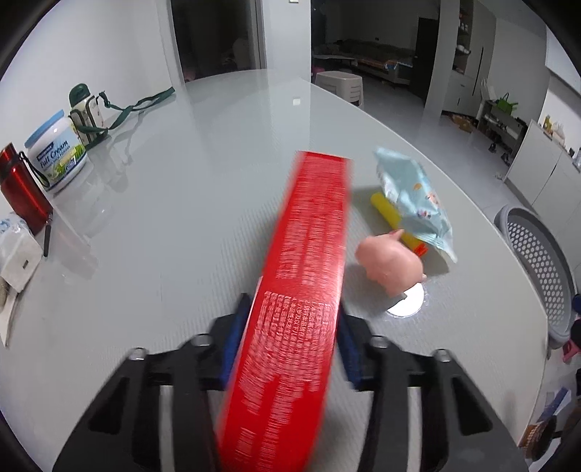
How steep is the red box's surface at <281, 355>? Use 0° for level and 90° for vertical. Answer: 3°
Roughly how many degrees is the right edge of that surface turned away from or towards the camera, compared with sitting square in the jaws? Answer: 1° away
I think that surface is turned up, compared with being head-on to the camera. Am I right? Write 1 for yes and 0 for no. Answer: 1
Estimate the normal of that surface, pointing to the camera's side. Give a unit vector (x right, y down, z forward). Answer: (0.02, -0.64, -0.77)
